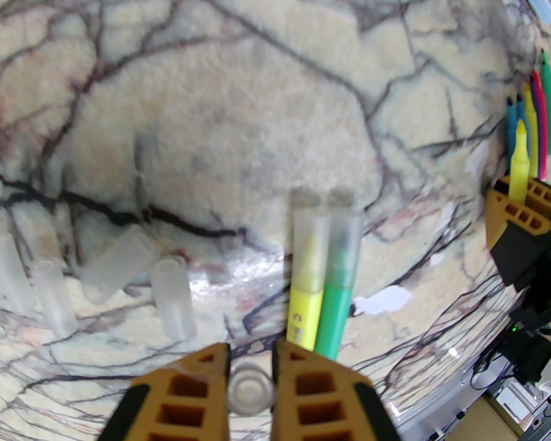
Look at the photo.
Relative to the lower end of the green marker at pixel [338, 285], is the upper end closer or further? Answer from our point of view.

closer

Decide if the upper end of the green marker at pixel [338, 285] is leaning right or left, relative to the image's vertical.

right

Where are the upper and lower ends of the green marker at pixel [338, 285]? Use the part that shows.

[348, 209] and [324, 358]

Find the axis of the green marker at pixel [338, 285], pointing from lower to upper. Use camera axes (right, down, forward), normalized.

[0.01, -0.92, -0.39]

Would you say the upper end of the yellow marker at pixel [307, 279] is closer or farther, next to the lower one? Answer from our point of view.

closer

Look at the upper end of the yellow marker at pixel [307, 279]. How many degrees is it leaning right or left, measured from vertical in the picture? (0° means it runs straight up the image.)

6° right

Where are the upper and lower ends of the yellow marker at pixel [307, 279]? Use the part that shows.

[313, 208] and [298, 349]

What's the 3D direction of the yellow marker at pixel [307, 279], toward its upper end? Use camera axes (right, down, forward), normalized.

[0.03, -0.95, -0.31]

